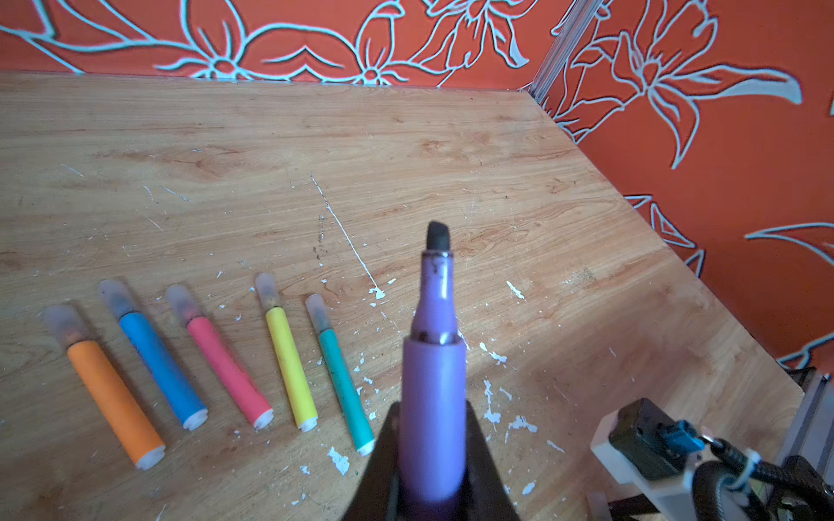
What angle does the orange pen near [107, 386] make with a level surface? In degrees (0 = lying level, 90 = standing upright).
1 degree.
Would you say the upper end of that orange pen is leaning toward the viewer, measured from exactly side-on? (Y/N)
N
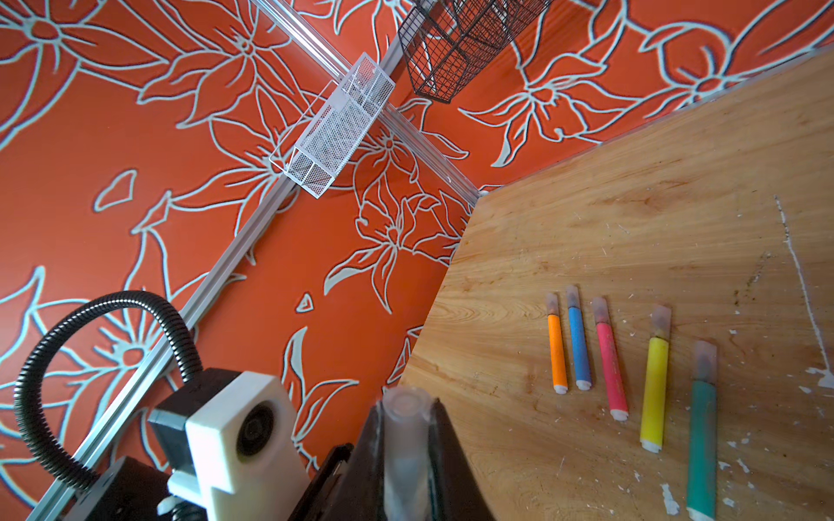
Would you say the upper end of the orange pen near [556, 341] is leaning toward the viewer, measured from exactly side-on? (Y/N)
N
